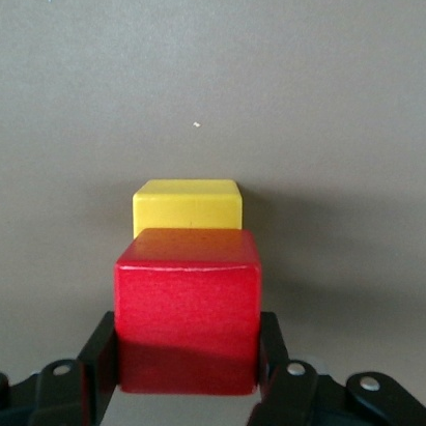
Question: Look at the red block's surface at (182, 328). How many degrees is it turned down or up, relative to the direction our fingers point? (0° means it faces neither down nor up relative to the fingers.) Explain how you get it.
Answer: Normal (right, down, forward): x=0.00, y=0.20, z=-0.98
Fingers: x=0.01, y=-0.16, z=0.99
Result: Down by 2 deg.

